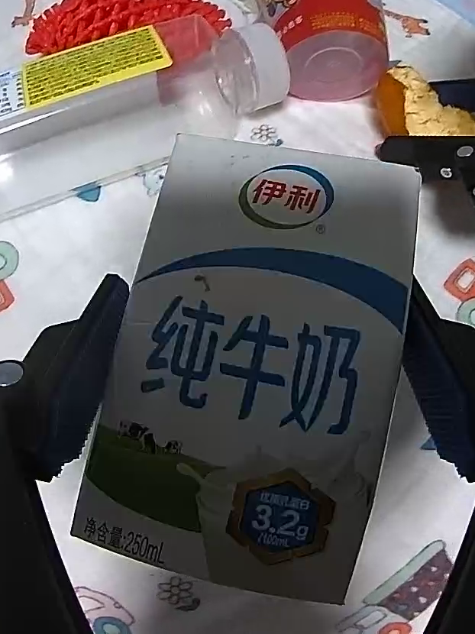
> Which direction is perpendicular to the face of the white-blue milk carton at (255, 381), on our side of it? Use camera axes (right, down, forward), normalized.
[-0.07, -0.26, -0.96]
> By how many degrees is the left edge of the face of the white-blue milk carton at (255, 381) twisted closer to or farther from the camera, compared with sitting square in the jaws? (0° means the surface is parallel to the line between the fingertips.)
Farther from the camera by 3 deg
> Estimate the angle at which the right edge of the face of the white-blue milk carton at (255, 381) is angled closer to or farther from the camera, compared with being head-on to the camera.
Closer to the camera by 2 deg
